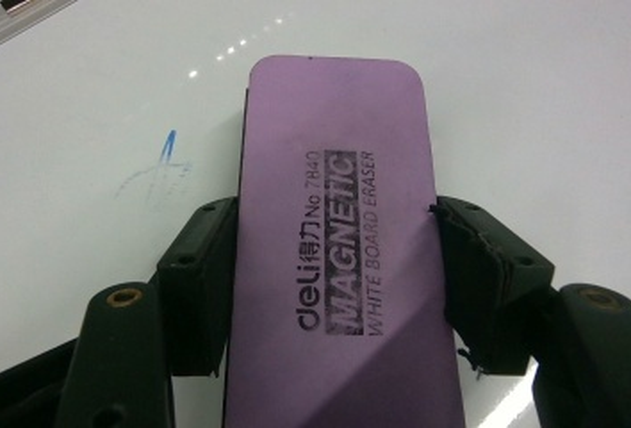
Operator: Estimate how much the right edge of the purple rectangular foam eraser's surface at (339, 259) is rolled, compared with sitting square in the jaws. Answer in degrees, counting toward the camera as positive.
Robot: -2
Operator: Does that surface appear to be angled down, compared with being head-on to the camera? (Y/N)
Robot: N
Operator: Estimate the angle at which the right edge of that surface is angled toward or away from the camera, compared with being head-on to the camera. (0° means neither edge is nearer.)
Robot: away from the camera by 8 deg
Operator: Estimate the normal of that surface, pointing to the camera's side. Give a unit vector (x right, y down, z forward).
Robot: x=0.08, y=-0.34, z=-0.94
